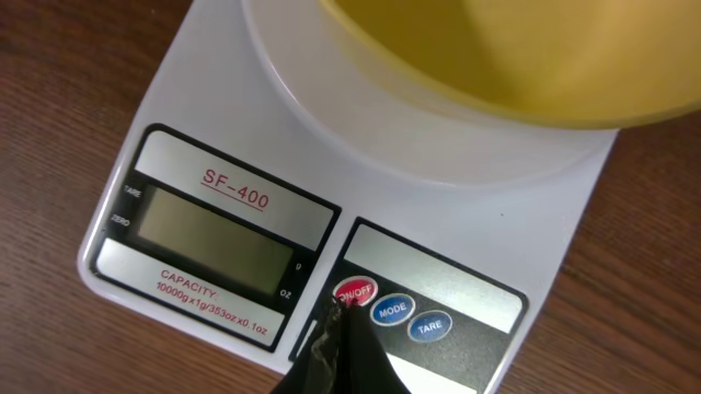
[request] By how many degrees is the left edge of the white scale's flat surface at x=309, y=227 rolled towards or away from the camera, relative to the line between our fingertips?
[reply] towards by 2 degrees
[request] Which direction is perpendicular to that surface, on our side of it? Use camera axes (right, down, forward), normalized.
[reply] x=0.04, y=0.07, z=-1.00
